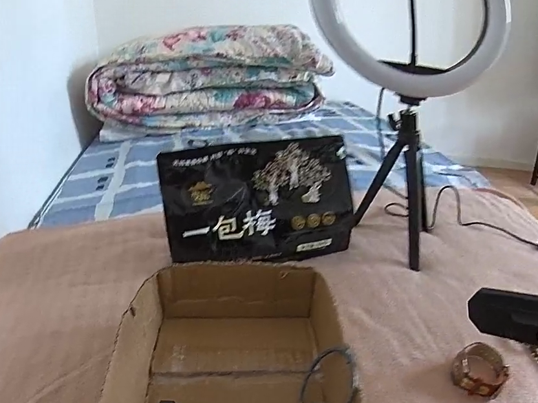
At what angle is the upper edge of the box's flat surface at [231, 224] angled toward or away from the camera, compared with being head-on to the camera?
6 deg toward

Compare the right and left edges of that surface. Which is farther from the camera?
right

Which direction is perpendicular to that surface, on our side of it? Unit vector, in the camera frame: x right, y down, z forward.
[0.28, 0.04, -0.96]

